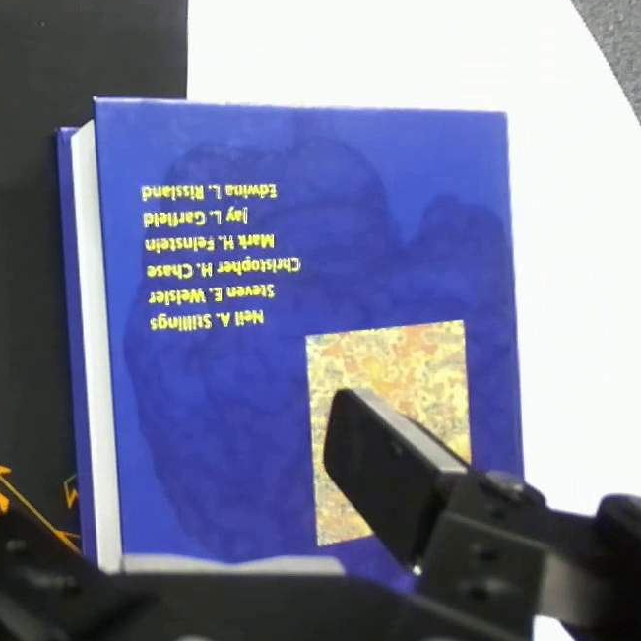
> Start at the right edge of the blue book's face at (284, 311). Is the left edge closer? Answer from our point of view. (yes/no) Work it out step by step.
Normal (right, down, forward): [0.67, -0.01, -0.74]
Result: yes
